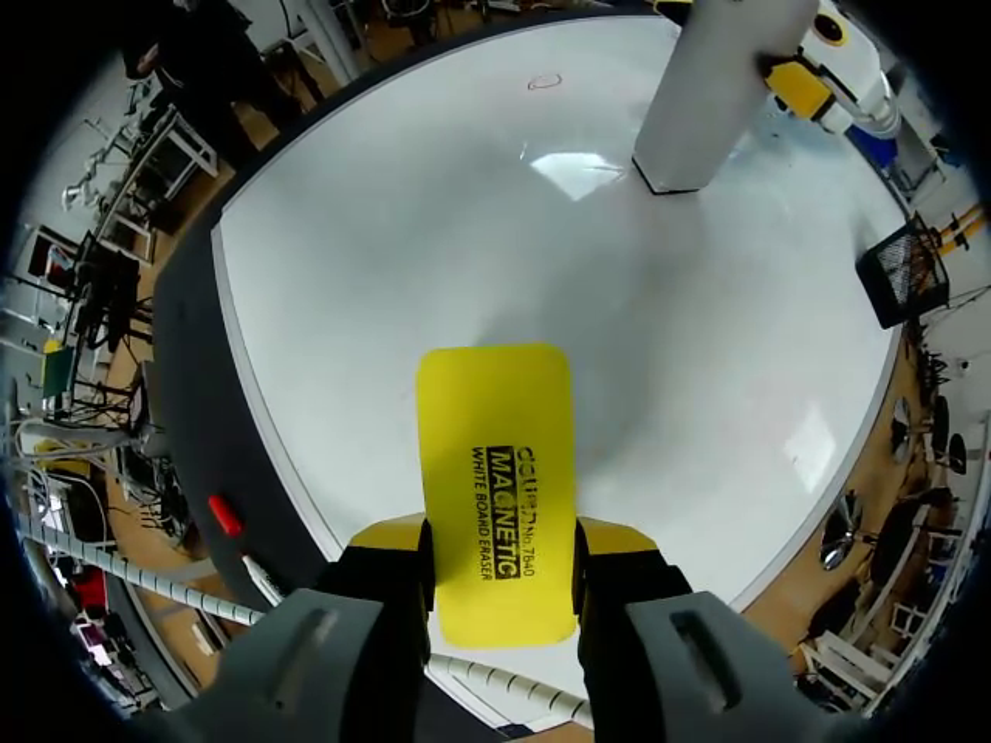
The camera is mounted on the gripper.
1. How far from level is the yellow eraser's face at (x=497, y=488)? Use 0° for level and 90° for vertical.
5°
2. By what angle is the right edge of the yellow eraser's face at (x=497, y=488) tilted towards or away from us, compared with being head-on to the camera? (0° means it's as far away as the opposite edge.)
2° towards
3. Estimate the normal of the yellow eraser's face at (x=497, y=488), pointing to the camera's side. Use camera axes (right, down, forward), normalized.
x=-0.04, y=-0.13, z=-0.99
